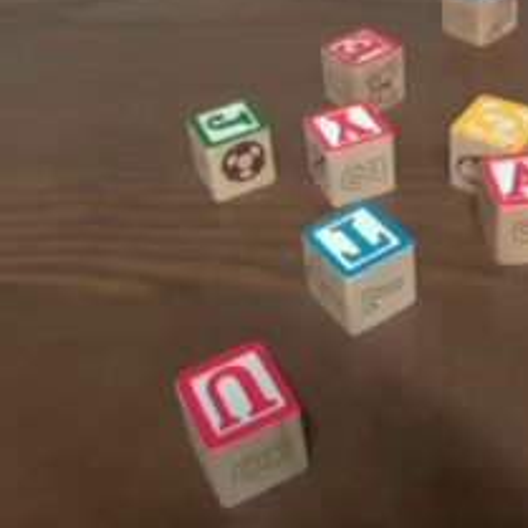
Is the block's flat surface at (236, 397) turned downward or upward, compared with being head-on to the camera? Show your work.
Normal (right, down, forward): x=-0.12, y=-0.69, z=-0.71
Result: Upward
